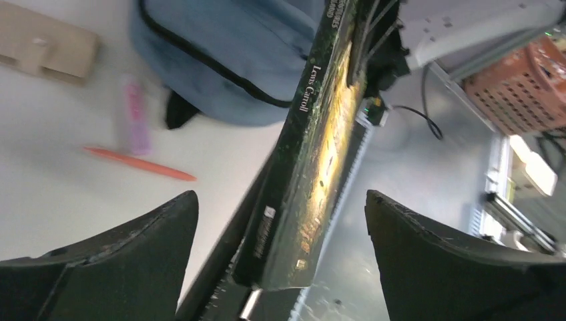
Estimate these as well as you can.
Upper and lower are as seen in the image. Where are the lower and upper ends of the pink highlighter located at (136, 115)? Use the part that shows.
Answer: (140, 154) and (131, 74)
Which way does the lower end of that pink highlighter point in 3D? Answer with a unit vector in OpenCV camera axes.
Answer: (0.24, 0.93, -0.27)
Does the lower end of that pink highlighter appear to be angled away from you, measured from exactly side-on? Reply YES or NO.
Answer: NO
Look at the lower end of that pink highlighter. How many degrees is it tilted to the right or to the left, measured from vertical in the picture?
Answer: right by 6°
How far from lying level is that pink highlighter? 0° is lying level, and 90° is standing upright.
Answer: 6°
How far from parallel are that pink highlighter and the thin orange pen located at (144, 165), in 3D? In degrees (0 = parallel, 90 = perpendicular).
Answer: 66°
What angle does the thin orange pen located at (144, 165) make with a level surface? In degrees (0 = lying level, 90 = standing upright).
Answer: 1°
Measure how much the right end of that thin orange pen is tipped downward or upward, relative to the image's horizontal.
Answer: down by 16°
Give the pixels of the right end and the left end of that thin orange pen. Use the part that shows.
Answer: (196, 179) and (83, 147)
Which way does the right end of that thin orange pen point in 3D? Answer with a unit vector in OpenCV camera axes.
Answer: (0.89, 0.30, 0.35)
